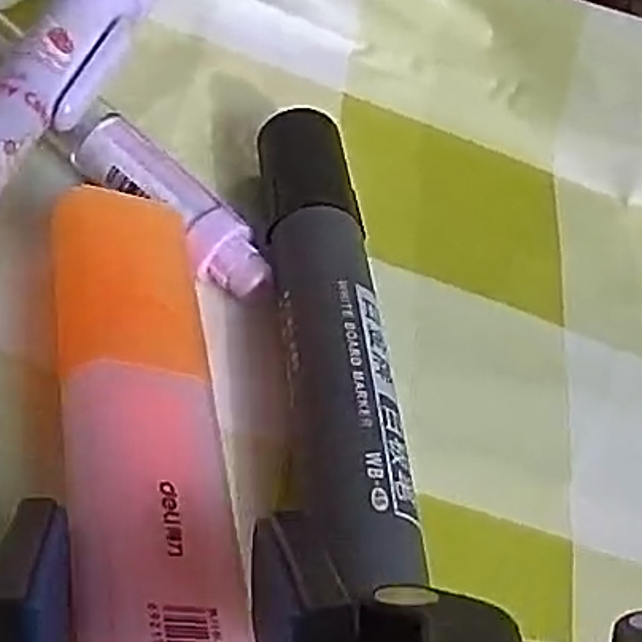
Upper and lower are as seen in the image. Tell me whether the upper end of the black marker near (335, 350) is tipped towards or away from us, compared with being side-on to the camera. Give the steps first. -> Ends: upper (290, 109); lower (375, 592)
Axis, lower to upper (right, down, forward): (-0.13, -0.75, 0.65)
Result: Away.
